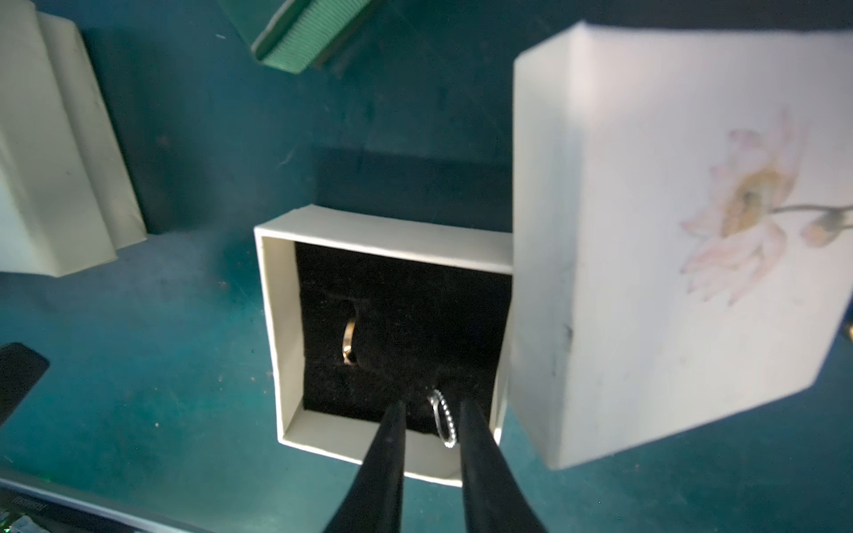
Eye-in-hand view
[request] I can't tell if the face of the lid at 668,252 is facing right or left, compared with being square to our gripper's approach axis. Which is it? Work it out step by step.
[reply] Normal (right, down, forward): [0.21, 0.25, -0.95]
Fingers: [0.00, -0.47, 0.88]
Result: Right
